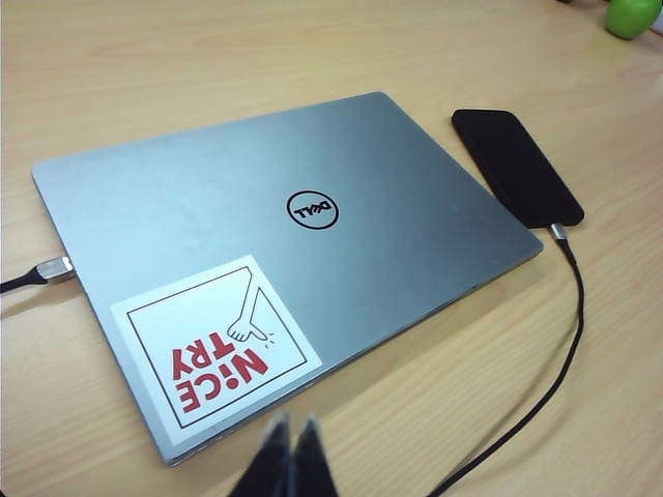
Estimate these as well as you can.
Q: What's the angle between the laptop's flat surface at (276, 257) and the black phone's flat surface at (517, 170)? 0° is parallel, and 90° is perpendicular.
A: 1°.
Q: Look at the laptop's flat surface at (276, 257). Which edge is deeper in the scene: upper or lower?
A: Upper.
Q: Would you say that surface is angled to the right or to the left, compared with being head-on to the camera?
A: Right.
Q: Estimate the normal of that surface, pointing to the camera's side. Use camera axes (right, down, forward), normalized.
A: (0.21, -0.62, -0.75)
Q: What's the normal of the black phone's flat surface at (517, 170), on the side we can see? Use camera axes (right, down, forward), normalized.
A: (0.20, -0.62, -0.76)
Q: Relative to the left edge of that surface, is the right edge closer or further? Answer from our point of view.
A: Further.
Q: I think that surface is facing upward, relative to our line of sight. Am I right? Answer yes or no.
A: Yes.
